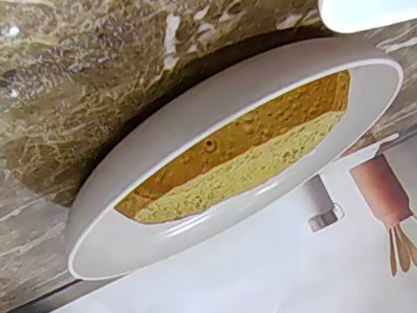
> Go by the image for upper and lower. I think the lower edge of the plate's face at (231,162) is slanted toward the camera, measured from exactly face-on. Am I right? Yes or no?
No.
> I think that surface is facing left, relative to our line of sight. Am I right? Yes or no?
No.
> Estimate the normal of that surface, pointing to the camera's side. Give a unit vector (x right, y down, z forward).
(0.47, 0.83, -0.28)
